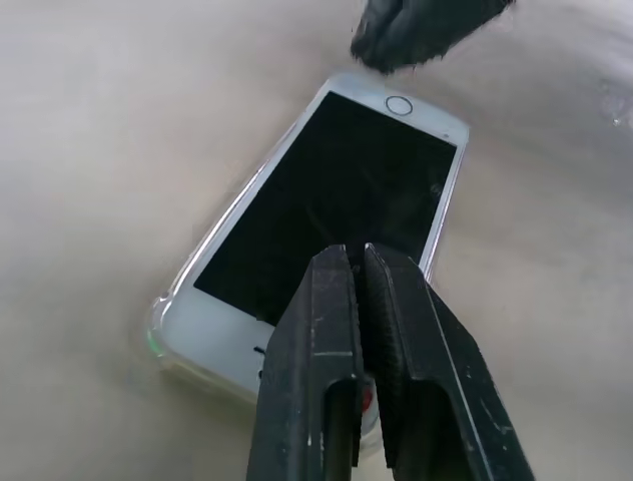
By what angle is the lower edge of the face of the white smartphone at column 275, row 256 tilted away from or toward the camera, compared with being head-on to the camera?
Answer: Toward by 34°
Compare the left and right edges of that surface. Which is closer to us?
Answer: Left
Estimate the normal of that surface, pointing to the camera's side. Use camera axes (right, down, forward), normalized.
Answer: (0.20, -0.58, -0.79)
